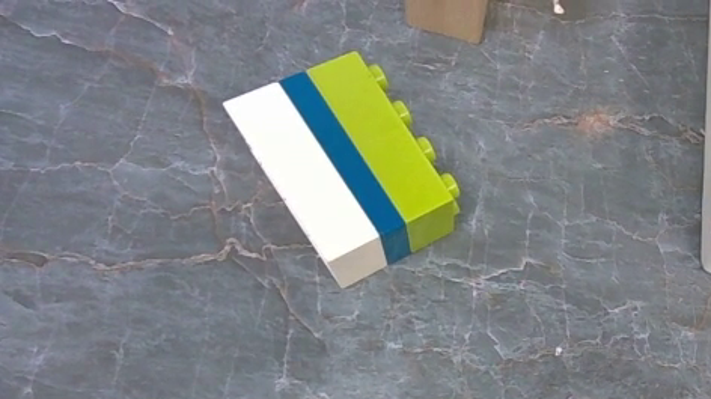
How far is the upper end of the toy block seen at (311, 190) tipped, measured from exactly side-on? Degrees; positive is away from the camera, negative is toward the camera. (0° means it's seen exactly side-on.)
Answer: 24
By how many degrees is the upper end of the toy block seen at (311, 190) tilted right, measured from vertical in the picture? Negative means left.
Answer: -36
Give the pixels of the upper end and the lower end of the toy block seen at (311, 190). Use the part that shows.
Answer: (242, 93) and (372, 274)
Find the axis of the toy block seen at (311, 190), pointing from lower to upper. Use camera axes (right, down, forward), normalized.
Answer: (-0.51, -0.78, 0.37)
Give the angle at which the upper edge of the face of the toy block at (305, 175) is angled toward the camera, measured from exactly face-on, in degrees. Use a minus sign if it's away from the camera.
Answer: -24
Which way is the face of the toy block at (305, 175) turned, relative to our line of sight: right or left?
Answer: Left
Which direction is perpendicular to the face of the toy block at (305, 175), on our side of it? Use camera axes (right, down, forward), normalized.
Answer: (-0.13, -0.38, -0.92)
